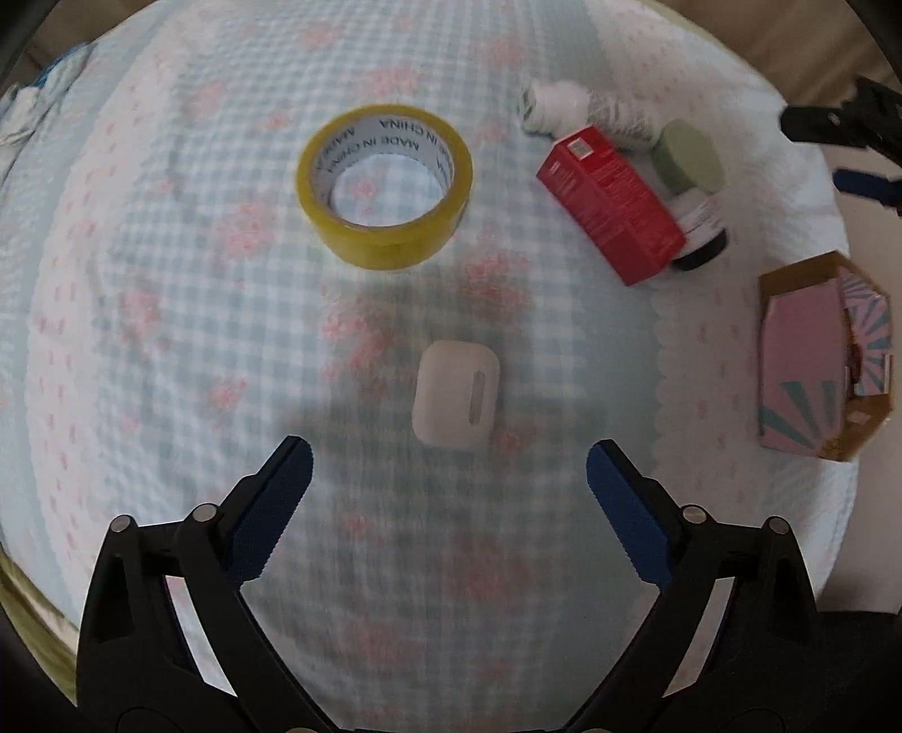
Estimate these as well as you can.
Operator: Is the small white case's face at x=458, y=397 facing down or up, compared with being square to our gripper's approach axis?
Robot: up
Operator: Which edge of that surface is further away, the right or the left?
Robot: the right edge
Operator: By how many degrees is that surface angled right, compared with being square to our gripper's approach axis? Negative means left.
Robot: 7
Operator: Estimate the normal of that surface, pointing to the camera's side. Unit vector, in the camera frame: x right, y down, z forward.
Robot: x=0.12, y=-0.04, z=-0.99
